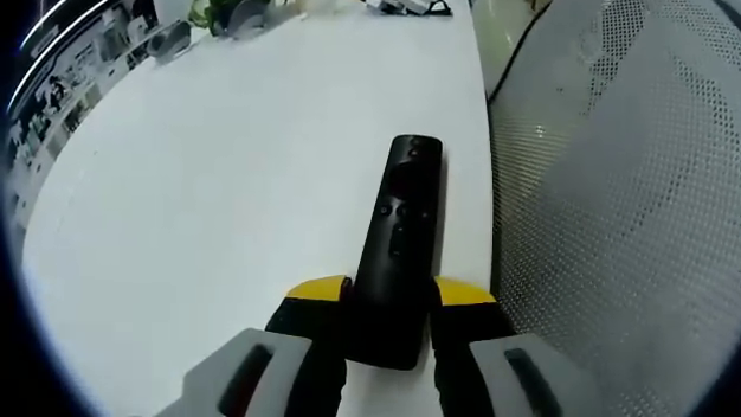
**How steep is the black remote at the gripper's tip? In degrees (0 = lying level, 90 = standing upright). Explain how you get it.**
Ends: lower 375,366; upper 418,135
Axis, upper to lower (right, down, forward): x=-0.22, y=0.90, z=-0.37
Up: x=-0.08, y=-0.51, z=-0.86
Result: 7°

